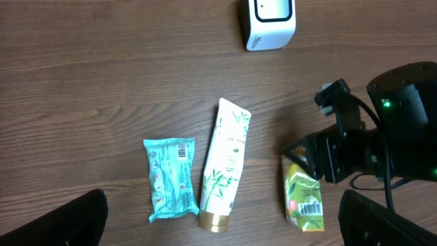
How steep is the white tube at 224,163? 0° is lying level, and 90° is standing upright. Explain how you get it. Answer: Ends: upper 235,100; lower 211,231
Axis, lower to upper (right, down, forward): (0.19, -0.94, 0.28)
Up: (0.16, -0.19, -0.97)
Result: 4 degrees
